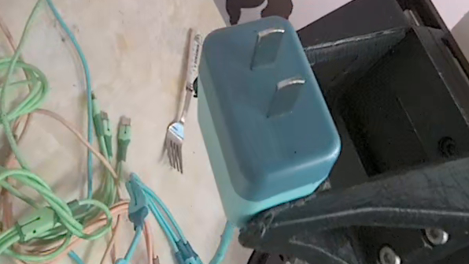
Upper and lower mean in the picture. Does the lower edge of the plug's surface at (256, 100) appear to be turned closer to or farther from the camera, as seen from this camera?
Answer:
Closer
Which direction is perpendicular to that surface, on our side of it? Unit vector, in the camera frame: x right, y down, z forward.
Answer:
[0.07, -0.34, -0.94]
